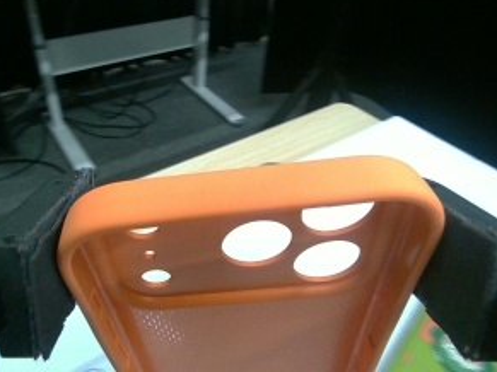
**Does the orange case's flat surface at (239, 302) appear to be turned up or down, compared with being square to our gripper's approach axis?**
Down

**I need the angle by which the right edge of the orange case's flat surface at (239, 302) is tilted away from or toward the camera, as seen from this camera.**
8 degrees away

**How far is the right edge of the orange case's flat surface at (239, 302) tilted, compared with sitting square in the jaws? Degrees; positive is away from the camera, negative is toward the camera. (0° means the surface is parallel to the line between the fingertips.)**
1

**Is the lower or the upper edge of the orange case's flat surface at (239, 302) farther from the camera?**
Lower

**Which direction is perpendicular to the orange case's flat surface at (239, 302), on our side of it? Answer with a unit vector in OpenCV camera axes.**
(0.11, 0.59, -0.80)

